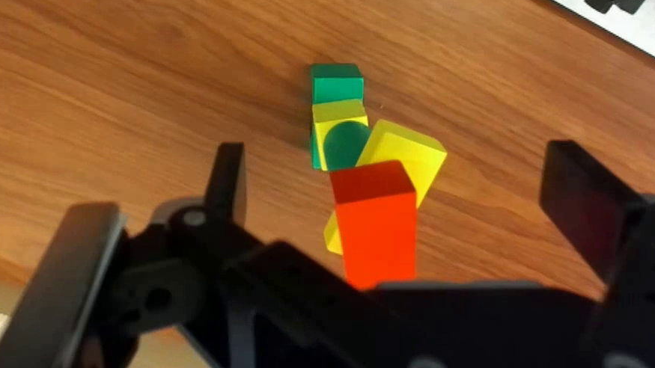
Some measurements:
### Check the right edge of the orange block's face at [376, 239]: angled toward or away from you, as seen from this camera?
away

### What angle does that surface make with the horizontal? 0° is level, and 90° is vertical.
7 deg

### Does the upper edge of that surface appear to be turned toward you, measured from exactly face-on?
yes

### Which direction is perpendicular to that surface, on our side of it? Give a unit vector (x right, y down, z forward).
x=0.12, y=0.56, z=-0.82

